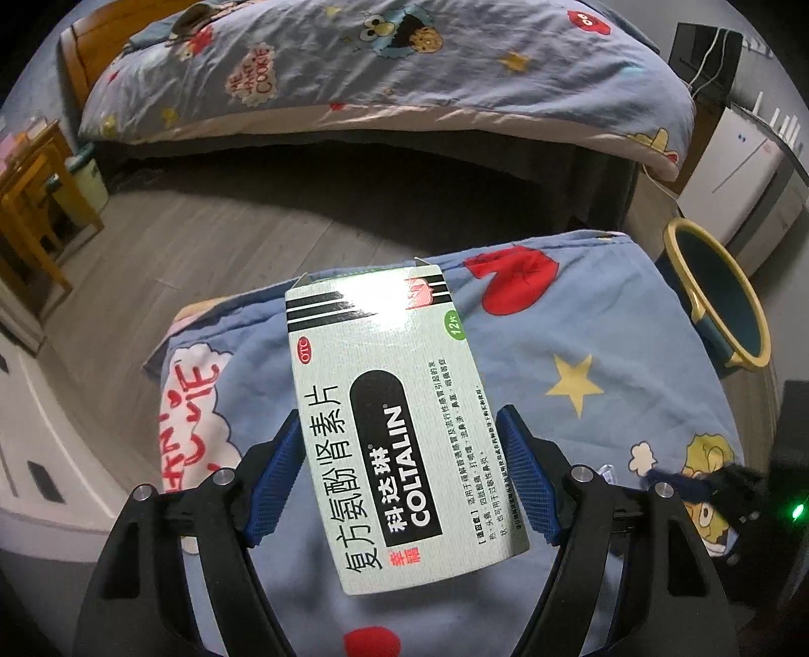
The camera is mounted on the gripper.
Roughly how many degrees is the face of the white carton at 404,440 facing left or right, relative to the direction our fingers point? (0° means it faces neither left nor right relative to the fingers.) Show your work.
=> Normal (right, down, forward): x=0.08, y=-0.42, z=-0.90
Fingers: x=-0.01, y=-0.25, z=0.97
Result: 5° right.
